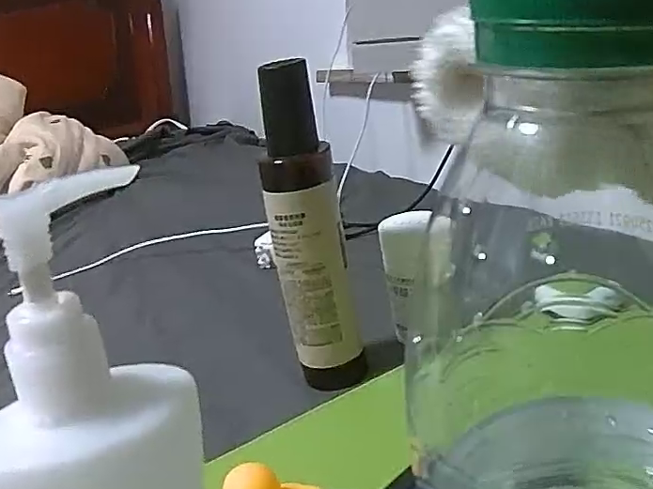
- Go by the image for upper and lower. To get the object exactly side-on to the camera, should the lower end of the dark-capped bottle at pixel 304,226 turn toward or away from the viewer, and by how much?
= Turn it 16 degrees toward the viewer
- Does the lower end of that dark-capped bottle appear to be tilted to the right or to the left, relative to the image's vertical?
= Right
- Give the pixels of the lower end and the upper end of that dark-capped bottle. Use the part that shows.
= 338,391 and 280,59
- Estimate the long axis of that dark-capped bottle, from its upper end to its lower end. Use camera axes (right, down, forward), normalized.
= [0.17, 0.94, 0.28]
